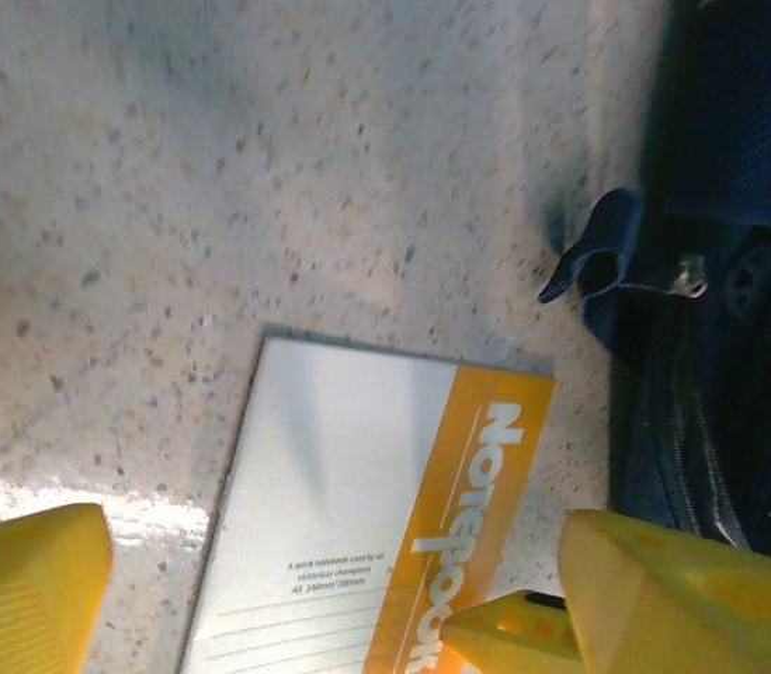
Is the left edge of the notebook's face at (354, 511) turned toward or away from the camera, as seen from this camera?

toward the camera

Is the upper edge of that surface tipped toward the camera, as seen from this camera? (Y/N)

Y

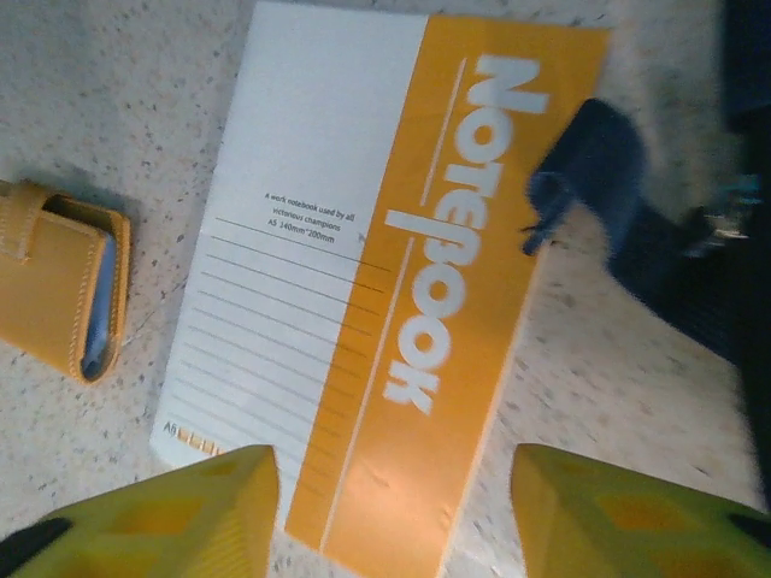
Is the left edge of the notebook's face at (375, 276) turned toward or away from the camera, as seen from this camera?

away from the camera

